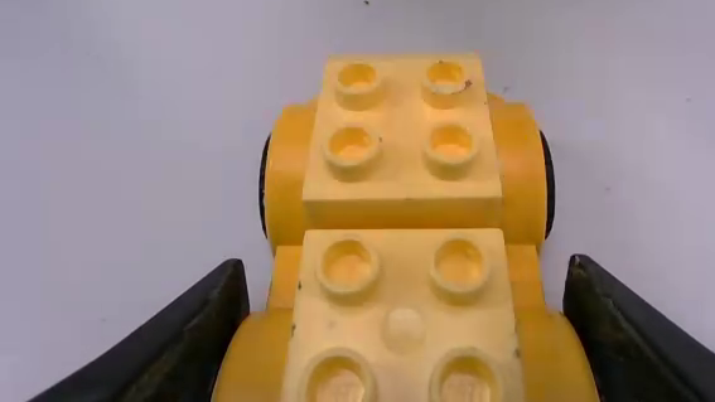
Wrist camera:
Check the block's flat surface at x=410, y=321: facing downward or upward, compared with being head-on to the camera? up
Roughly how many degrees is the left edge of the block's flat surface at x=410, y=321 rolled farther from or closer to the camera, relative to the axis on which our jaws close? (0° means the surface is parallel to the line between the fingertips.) farther by 1°
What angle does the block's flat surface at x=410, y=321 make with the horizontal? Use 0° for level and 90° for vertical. 0°
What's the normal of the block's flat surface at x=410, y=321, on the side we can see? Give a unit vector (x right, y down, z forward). x=-0.11, y=-0.51, z=-0.85
